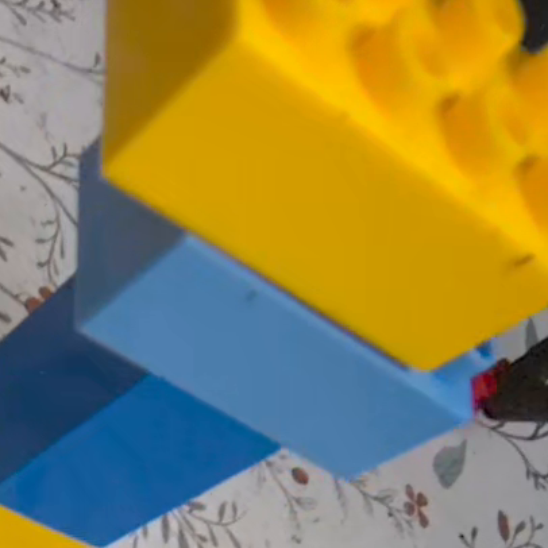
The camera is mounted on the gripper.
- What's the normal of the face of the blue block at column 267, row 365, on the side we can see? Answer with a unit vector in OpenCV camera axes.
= [0.11, 0.73, -0.67]
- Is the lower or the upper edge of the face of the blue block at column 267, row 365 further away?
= The lower edge
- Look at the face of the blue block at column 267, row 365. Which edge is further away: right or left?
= The right edge
